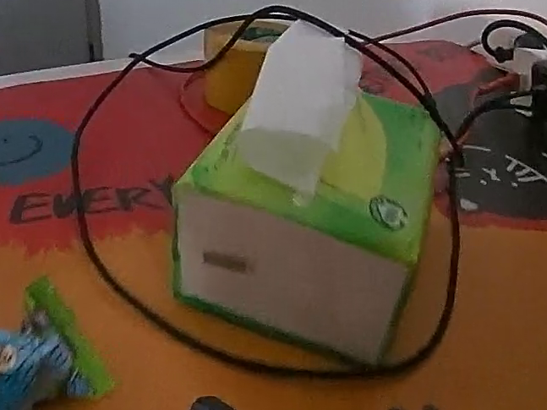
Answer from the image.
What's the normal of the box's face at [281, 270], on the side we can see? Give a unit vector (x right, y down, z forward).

[-0.29, 0.48, -0.83]

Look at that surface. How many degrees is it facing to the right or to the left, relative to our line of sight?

21° to the left

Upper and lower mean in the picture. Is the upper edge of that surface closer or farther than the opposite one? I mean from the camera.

closer

